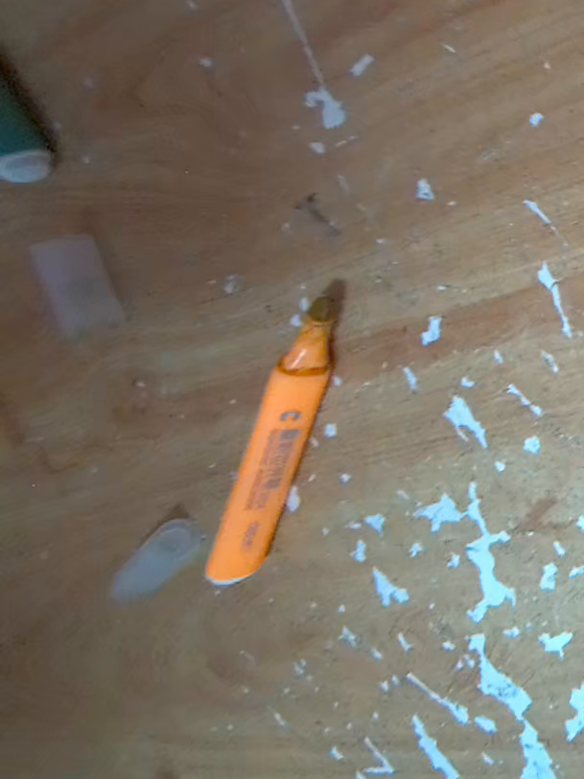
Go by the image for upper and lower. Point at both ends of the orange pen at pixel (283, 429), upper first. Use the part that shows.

(330, 295) and (228, 584)

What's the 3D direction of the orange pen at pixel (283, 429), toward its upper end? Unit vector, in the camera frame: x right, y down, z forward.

(0.16, -0.74, -0.65)

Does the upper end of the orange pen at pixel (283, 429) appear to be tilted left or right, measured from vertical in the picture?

right

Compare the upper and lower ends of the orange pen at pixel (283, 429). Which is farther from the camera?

the lower end

